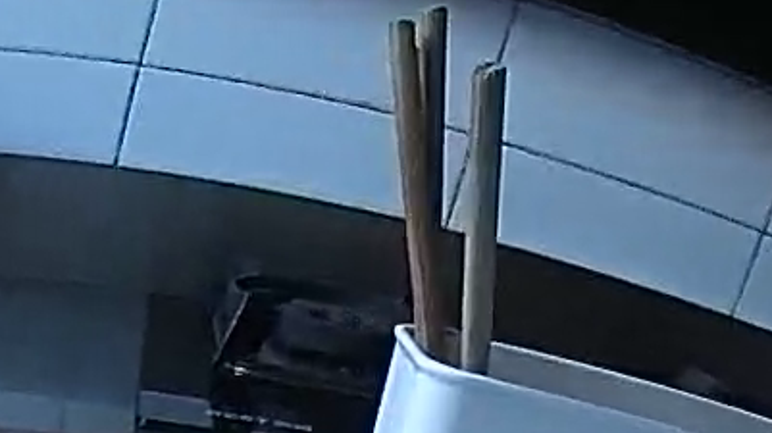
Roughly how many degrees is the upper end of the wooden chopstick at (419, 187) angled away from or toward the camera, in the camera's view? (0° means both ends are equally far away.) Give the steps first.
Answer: Ends: upper (404, 18); lower (432, 359)
Axis, lower to upper (right, down, forward): x=-0.08, y=-1.00, z=0.00
Result: 1° away from the camera
